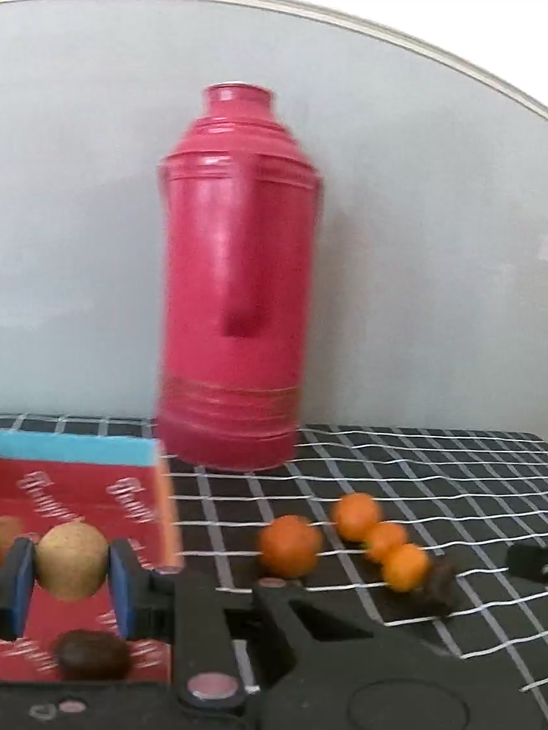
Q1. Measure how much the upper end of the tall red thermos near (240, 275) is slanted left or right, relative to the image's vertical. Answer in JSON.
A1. {"direction": "right", "degrees": 2}

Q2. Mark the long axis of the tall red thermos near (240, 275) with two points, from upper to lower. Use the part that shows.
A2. (239, 83) and (223, 470)

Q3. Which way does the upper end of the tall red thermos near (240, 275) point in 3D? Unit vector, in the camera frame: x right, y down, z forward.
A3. x=0.12, y=-0.96, z=-0.24

